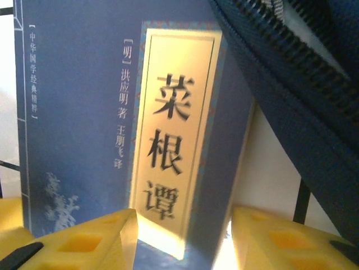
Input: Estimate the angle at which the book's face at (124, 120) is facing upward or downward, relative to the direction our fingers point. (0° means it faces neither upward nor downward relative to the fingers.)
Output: 16° upward
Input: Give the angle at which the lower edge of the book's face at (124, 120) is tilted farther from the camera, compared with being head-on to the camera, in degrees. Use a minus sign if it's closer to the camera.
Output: 8
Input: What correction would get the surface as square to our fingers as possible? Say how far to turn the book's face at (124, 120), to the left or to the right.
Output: turn it 26° to the right
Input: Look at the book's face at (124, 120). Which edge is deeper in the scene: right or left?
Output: the left edge
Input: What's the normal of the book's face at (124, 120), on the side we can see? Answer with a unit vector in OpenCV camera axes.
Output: (-0.43, 0.16, -0.89)
